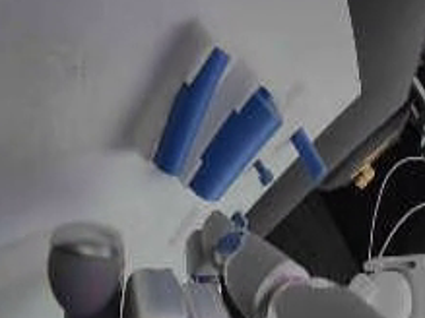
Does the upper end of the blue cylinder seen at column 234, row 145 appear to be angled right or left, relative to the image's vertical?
Right

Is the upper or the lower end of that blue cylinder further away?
The lower end

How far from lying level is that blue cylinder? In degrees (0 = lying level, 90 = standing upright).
0°

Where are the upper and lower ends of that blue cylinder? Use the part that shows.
column 273, row 98 and column 197, row 194

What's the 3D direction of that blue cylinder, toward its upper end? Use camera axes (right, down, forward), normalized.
[0.62, -0.69, -0.38]

